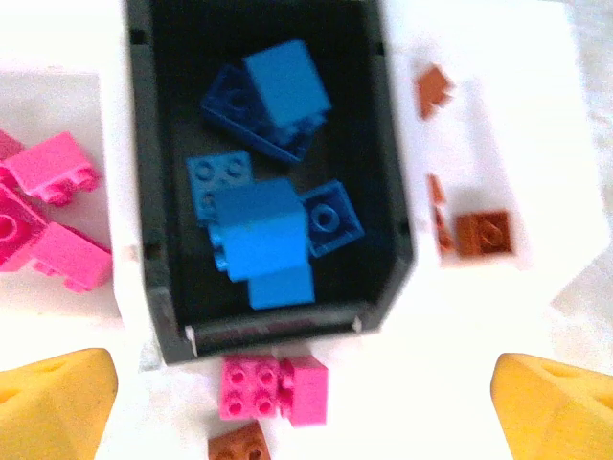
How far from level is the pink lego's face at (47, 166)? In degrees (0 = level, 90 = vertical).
1°

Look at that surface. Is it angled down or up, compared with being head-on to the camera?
up

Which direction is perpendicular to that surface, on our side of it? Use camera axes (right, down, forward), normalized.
(0.29, -0.10, -0.95)

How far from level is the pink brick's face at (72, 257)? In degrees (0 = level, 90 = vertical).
0°

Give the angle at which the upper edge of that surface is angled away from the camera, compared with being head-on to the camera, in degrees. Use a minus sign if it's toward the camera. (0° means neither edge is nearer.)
1

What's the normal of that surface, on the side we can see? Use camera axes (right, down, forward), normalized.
(0.28, -0.09, -0.96)

